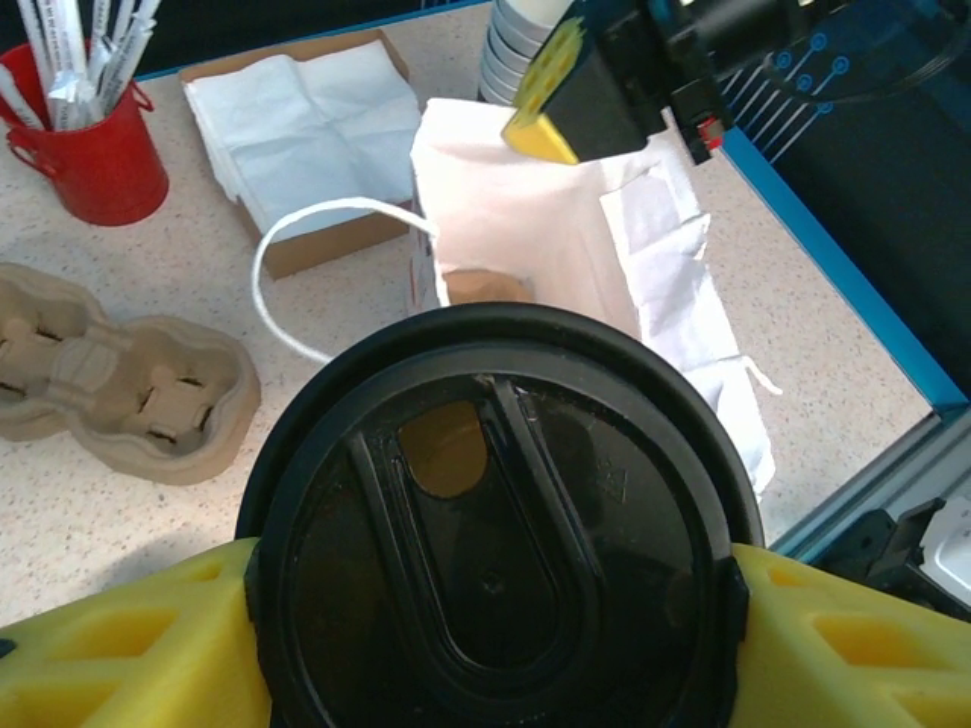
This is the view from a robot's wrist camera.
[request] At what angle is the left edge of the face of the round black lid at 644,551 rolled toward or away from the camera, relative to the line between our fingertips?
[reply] Toward the camera by 2 degrees
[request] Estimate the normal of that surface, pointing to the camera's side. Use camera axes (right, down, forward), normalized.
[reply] [0.02, -0.13, -0.99]
